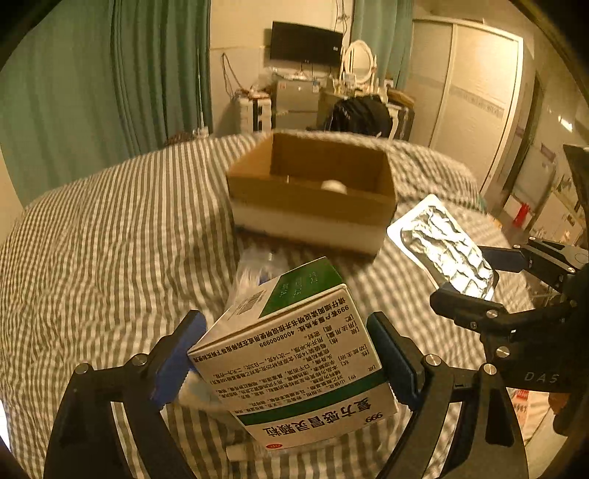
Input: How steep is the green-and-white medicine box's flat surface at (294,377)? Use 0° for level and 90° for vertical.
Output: 44 deg
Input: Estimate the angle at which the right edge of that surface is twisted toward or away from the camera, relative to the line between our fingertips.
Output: toward the camera by 6 deg
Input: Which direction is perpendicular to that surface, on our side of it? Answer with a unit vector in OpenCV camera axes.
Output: x=-0.04, y=0.03, z=-1.00
